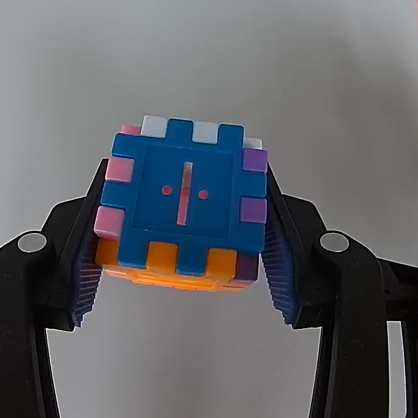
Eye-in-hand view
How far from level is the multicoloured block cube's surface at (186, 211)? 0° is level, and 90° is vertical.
6°.

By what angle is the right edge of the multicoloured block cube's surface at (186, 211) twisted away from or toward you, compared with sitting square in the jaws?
Away by 3°.

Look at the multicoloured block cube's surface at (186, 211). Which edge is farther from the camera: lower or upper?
Upper.

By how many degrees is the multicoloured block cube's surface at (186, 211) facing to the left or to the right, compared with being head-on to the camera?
Right by 4°.

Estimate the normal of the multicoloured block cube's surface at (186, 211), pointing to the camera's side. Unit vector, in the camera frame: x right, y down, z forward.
x=0.12, y=-0.27, z=-0.95

